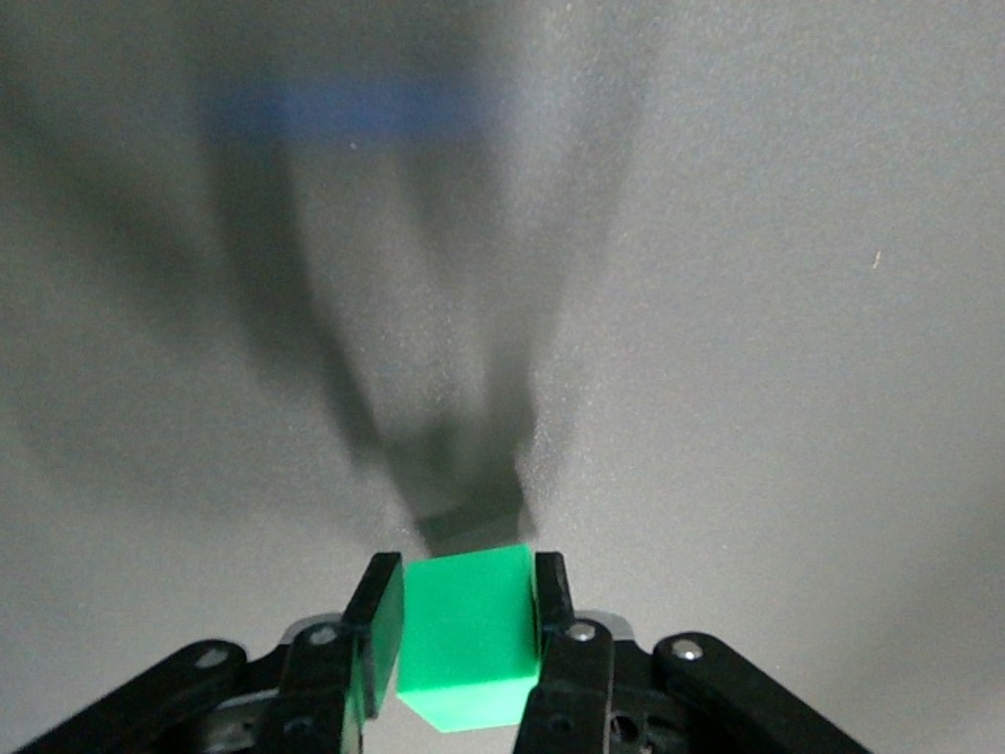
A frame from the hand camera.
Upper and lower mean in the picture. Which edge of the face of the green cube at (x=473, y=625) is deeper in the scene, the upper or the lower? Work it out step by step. Normal (right, down, forward): [-0.16, -0.67, -0.73]
Result: upper
